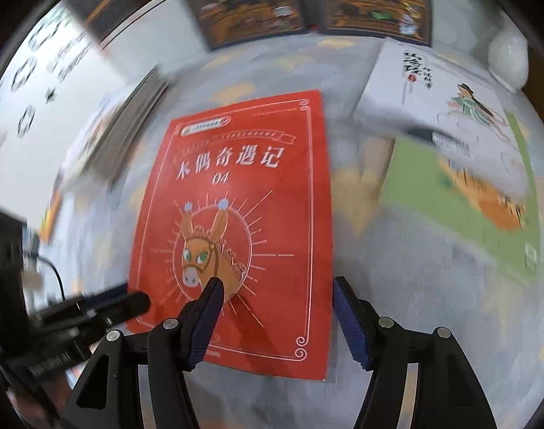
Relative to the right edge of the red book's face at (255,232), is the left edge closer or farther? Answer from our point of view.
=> Farther.
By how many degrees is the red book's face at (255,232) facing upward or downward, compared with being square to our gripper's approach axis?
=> Upward by 32°.
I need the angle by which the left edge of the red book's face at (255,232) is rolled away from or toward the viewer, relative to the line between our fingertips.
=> Away from the viewer by 15°.
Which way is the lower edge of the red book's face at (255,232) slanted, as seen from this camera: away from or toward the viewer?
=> Toward the viewer.
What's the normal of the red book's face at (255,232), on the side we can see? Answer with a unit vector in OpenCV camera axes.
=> x=-0.26, y=-0.34, z=-0.90
